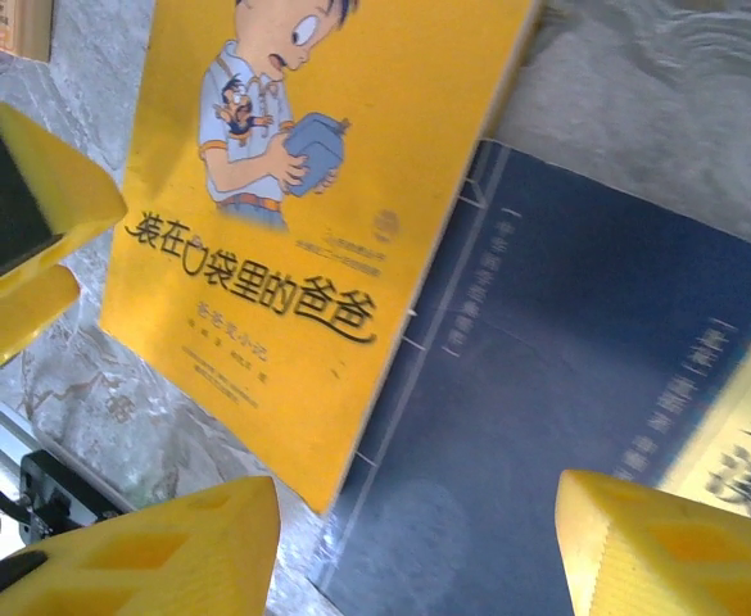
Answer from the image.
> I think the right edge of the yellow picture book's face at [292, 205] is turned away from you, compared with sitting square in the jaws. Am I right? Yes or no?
No
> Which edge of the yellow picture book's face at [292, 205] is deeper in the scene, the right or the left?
The left edge
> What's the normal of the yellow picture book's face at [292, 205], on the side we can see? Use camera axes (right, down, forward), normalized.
x=-0.52, y=0.13, z=-0.84
